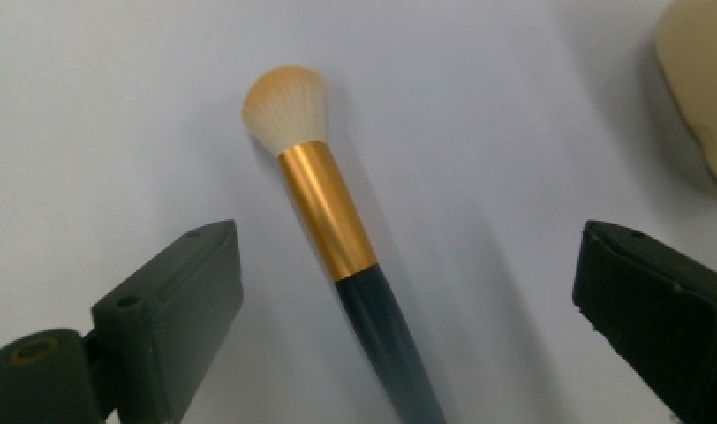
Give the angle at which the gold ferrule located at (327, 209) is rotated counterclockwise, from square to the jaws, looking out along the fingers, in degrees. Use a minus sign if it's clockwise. 27
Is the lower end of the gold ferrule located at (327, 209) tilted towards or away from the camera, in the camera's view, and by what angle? towards by 6 degrees
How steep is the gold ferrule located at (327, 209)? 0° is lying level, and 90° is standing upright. 5 degrees
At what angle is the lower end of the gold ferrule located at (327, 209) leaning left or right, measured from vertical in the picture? right by 24 degrees
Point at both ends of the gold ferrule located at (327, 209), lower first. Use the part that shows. (355, 272) and (298, 145)
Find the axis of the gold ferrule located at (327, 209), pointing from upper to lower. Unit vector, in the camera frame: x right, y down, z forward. x=0.42, y=0.91, z=-0.07
